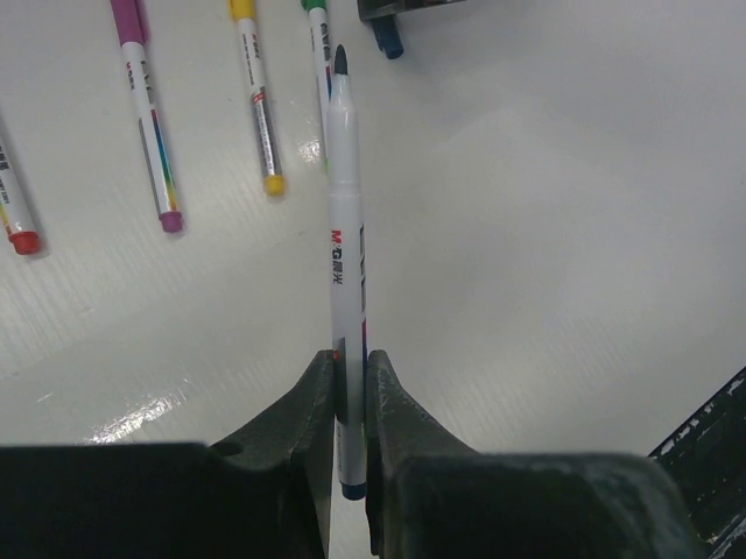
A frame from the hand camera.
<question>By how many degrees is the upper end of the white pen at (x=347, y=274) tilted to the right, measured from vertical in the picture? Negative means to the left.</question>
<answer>-2</answer>
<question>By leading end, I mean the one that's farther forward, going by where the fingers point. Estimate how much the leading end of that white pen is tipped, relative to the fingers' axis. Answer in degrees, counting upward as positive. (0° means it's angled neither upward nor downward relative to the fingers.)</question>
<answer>59</answer>
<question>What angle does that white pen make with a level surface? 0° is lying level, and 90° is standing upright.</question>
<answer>26 degrees</answer>
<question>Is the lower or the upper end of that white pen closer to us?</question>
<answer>Upper</answer>
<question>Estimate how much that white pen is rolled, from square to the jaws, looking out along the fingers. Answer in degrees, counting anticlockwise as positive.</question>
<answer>1</answer>
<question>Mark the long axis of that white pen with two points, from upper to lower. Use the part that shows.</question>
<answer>(x=341, y=46) and (x=354, y=499)</answer>
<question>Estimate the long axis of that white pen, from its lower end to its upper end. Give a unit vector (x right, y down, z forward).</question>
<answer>(-0.01, -0.96, -0.28)</answer>
